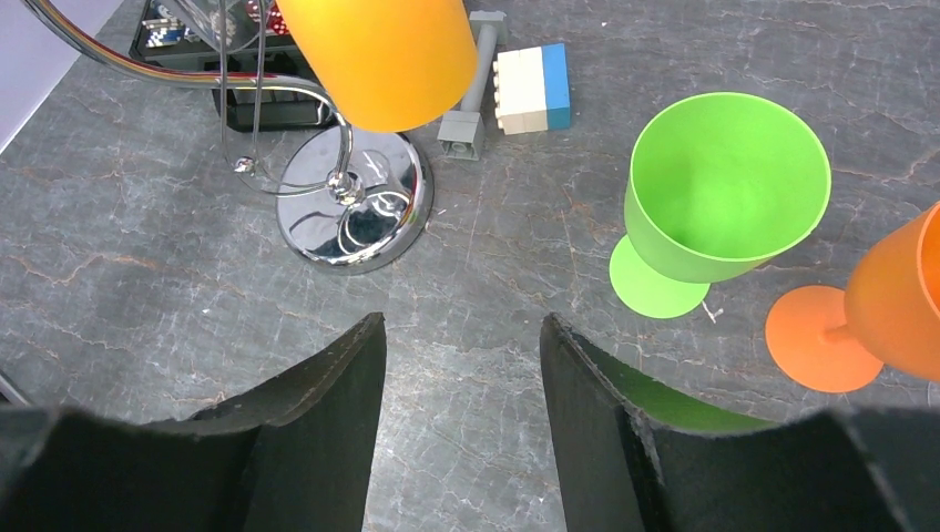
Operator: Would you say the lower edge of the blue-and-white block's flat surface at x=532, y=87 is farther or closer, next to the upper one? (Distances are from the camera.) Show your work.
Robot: Normal (right, down, forward): (-0.19, -0.25, -0.95)
Result: Closer.
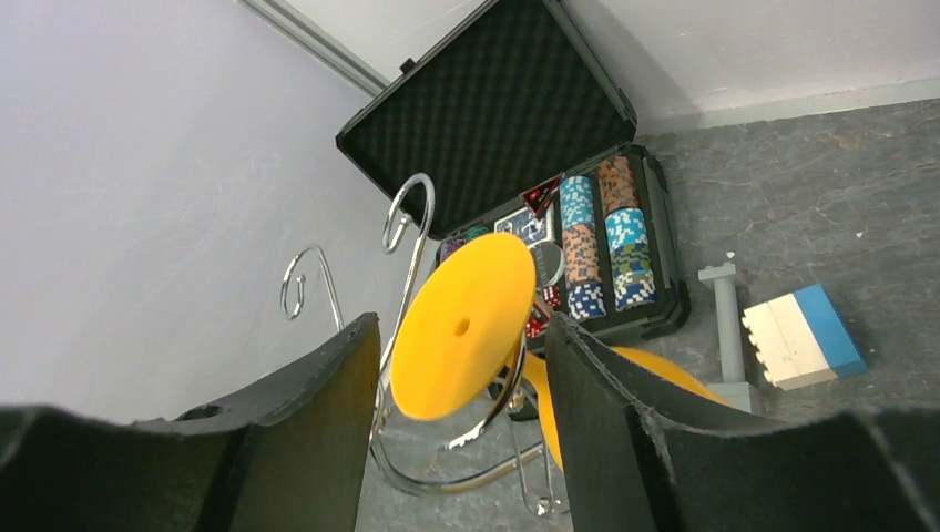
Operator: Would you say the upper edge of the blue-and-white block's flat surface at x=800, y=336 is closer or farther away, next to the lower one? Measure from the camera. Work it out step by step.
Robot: Normal (right, down, forward): (-0.70, -0.35, -0.62)
Result: Farther away.
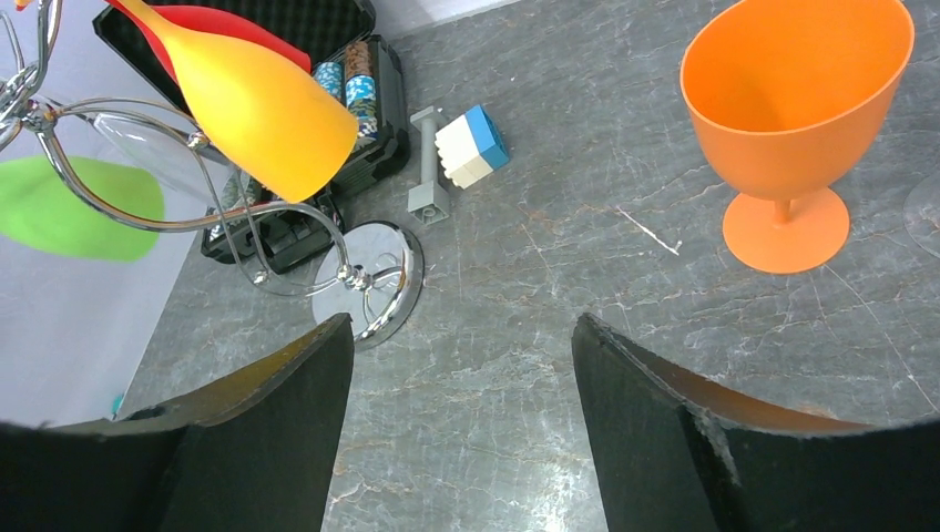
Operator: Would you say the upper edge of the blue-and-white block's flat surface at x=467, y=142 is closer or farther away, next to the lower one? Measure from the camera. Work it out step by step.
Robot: Normal (right, down, forward): (-0.50, -0.35, -0.79)
Result: Farther away.
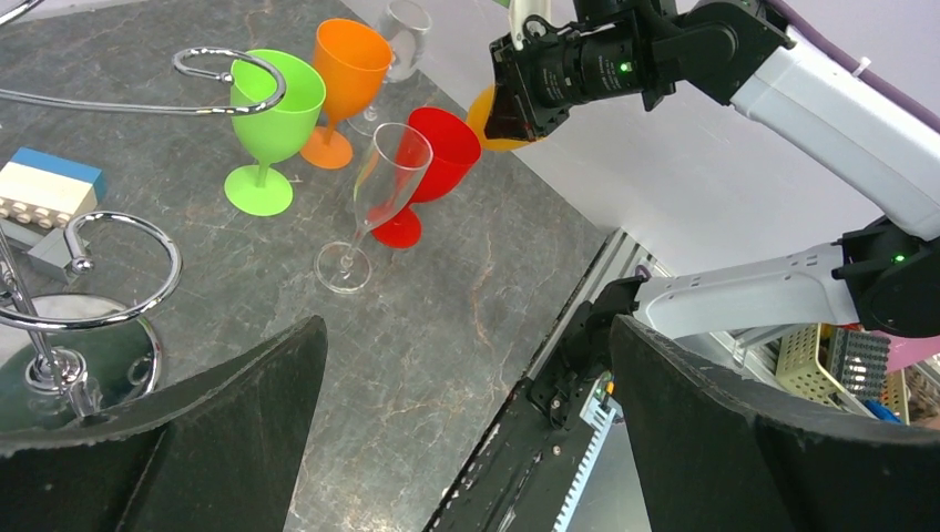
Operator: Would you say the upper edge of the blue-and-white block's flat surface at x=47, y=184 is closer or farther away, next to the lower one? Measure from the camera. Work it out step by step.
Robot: Normal (right, down, forward): (0.45, -0.48, -0.75)
Result: Farther away.
